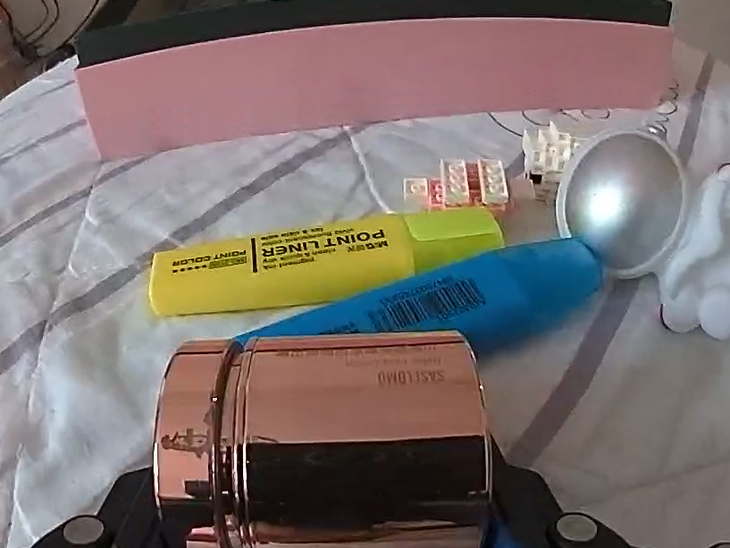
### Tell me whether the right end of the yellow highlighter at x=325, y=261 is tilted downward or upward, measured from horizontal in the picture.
Up.

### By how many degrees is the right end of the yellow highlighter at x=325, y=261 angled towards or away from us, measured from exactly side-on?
3 degrees away.

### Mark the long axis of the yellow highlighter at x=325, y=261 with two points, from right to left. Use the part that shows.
x=502, y=226 and x=147, y=297

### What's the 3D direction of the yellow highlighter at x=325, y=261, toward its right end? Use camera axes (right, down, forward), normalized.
(0.97, -0.20, 0.11)

